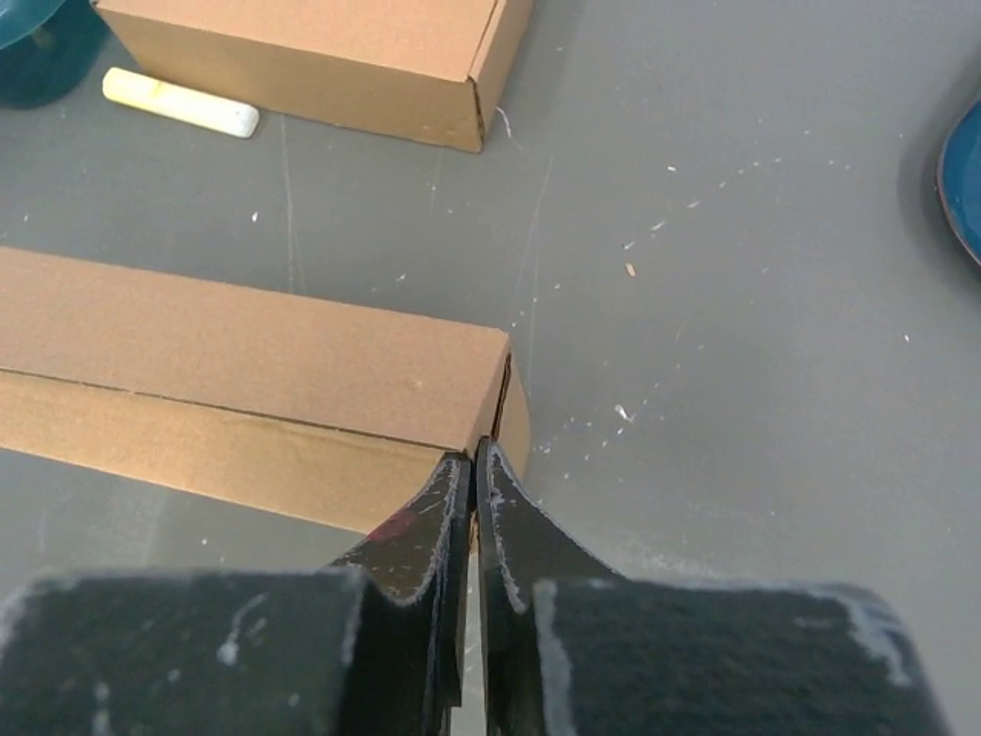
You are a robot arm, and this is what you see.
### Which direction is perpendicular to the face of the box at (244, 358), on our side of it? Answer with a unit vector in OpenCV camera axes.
(-0.01, -0.53, -0.85)

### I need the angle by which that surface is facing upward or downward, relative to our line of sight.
Upward by 35 deg

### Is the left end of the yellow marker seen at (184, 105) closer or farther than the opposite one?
Farther

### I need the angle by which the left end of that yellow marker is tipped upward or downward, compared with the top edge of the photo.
Upward by 15 deg

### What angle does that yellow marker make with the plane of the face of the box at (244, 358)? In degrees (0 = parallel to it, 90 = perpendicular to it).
5 deg

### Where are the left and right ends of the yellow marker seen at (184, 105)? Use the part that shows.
(103, 83) and (257, 125)

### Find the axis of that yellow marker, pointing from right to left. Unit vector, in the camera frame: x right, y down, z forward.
(-0.95, -0.30, 0.10)

